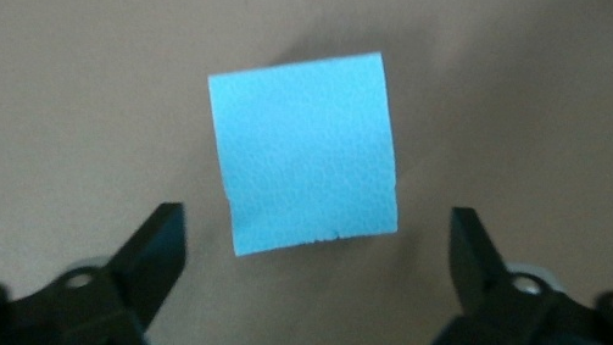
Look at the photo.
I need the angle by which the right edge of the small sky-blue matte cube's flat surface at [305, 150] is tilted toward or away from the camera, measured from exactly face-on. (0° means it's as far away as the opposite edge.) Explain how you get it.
Normal (right, down, forward): [-0.03, 0.22, -0.98]
Result: Toward by 2 degrees.
